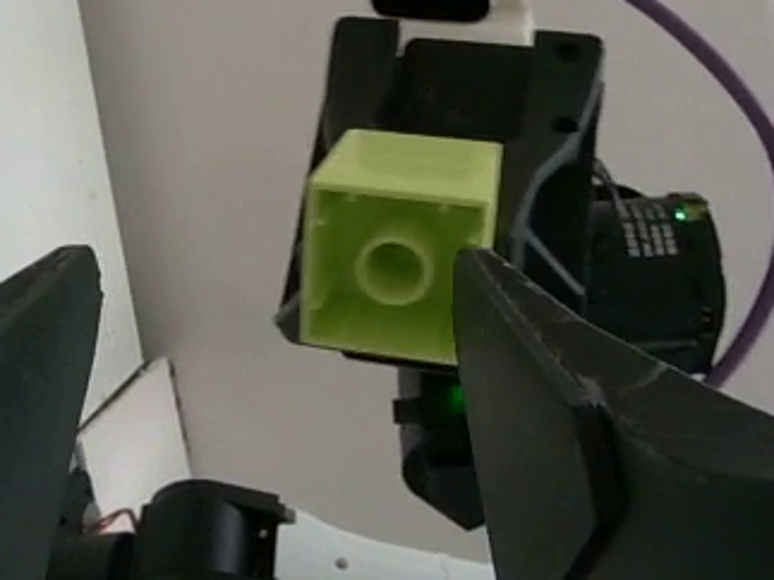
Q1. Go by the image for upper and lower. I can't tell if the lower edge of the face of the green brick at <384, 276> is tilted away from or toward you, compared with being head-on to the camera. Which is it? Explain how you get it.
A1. Normal (right, down, forward): x=-0.11, y=0.37, z=-0.92
Result: Away from me

